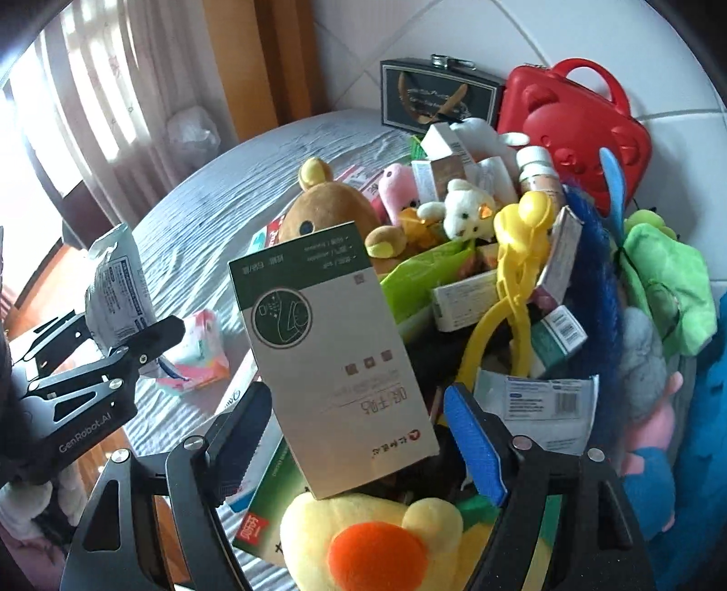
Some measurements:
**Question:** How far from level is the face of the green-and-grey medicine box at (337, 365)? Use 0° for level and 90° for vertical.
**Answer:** 27°

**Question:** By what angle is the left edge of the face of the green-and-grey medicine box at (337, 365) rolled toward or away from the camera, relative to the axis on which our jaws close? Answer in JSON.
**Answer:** {"direction": "toward", "degrees": 10}

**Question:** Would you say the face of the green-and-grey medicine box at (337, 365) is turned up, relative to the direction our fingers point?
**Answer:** yes

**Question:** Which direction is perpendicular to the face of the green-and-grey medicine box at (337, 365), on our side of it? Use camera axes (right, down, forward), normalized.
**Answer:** (0.18, -0.18, -0.97)

